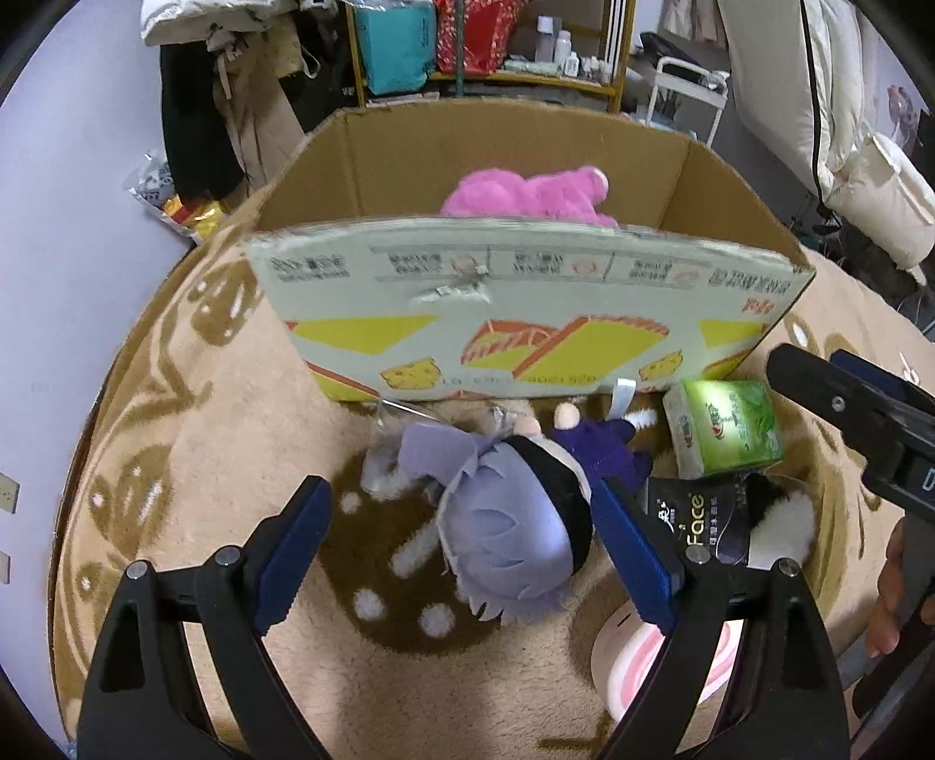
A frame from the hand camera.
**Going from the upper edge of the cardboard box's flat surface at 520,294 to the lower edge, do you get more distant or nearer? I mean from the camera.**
more distant

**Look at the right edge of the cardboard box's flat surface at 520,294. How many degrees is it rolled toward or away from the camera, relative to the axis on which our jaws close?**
2 degrees away from the camera

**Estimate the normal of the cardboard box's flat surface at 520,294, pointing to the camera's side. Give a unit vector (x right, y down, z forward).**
x=0.05, y=0.87, z=-0.48

